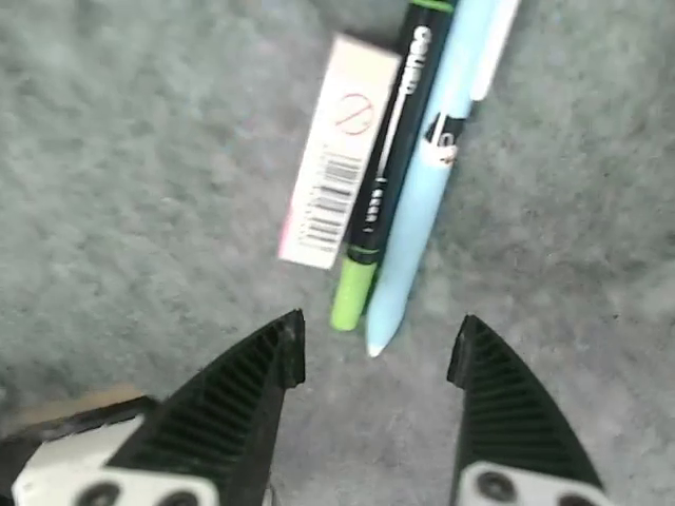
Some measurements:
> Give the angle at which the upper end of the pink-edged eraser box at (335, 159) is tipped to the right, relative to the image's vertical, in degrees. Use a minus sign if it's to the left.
16
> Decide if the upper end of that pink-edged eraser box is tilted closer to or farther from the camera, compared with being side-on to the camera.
Closer.
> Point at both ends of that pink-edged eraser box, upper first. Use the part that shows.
(368, 42) and (304, 266)
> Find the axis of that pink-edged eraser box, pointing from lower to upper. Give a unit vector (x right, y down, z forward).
[0.27, -0.86, -0.42]
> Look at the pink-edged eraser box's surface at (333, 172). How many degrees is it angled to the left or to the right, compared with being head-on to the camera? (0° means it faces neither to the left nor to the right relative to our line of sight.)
0 deg.
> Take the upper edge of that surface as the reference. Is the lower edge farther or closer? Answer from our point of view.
Farther.
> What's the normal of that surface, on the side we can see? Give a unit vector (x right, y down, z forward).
[0.01, 0.44, -0.90]
